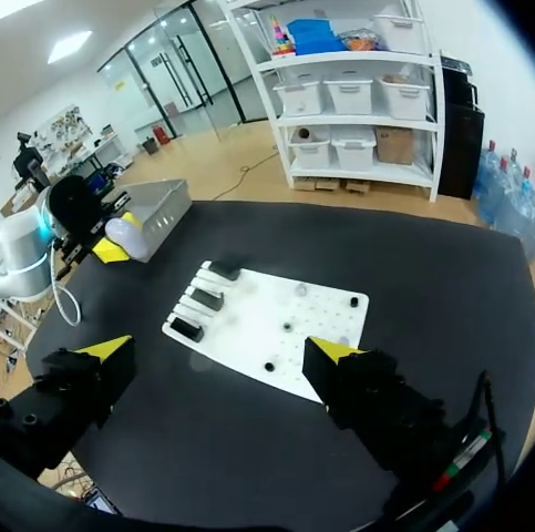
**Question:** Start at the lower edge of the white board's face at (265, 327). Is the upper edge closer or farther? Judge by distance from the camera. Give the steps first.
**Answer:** Normal (right, down, forward): [-0.23, -0.60, -0.76]
Result: Farther

